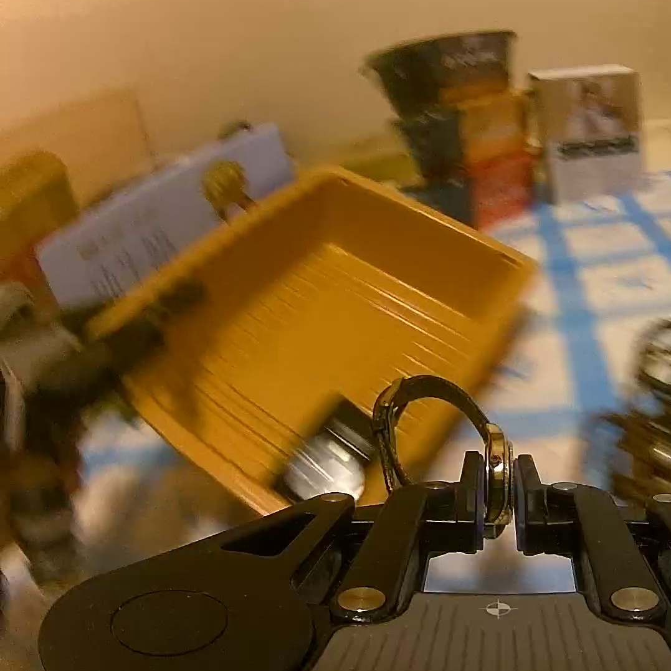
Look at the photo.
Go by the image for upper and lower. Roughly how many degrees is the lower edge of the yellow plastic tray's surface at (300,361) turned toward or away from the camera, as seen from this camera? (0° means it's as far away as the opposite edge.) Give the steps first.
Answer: Normal (right, down, forward): (0.02, -0.68, -0.73)
Result: 40° toward
